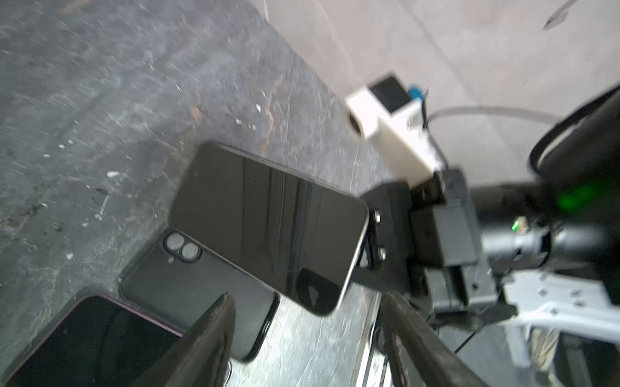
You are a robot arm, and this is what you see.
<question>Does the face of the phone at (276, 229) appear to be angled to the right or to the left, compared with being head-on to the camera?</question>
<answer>left</answer>
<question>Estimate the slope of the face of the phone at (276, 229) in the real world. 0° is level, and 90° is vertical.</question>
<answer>47 degrees</answer>
